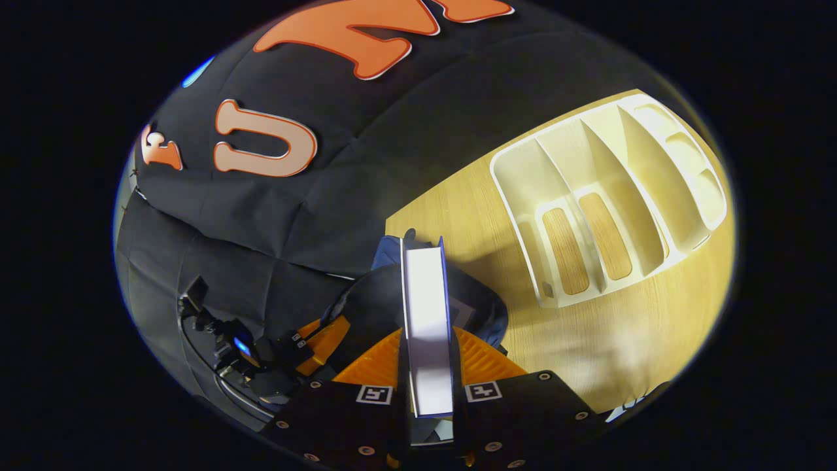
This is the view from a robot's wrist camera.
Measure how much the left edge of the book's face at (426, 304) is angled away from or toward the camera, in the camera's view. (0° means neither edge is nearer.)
Away by 4 deg

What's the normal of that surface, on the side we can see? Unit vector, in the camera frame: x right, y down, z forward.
[-0.10, -0.39, -0.92]

